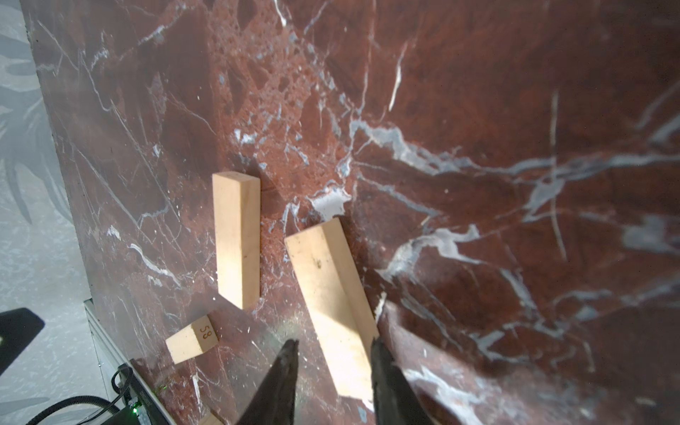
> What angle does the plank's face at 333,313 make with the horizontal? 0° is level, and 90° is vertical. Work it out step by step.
Normal (right, down, forward): x=-0.48, y=0.18, z=-0.86
Up: x=-0.52, y=0.20, z=-0.83
Result: 3 degrees.
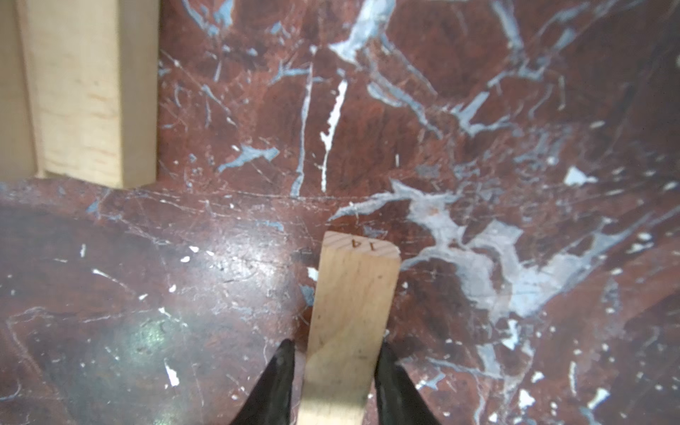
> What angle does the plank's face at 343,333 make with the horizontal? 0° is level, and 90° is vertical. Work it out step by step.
Normal (right, down, forward): x=-0.05, y=0.23, z=-0.97
Up: x=-0.03, y=0.27, z=-0.96
Result: 3 degrees.
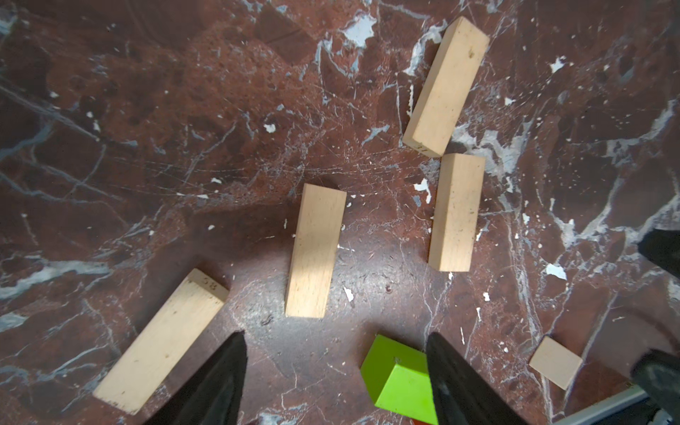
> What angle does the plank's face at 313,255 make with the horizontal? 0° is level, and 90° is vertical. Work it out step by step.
Normal (right, down, forward): x=0.24, y=0.15, z=-0.96
Up: x=0.23, y=0.15, z=-0.96
Result: 1 degree.
